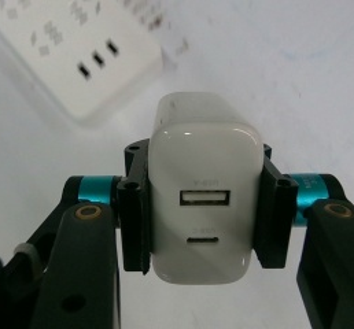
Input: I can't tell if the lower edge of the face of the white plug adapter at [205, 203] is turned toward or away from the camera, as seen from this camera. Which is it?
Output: Away from the camera.
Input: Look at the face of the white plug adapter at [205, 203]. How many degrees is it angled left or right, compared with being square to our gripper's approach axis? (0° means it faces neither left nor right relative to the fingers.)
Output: 0 degrees.
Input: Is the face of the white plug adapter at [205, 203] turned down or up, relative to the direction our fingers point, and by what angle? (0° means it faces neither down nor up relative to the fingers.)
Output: 1 degree down.
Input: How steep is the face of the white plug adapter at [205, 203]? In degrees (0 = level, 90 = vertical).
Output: 25 degrees.
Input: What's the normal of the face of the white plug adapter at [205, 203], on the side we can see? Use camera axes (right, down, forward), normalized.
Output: x=0.03, y=0.30, z=-0.95
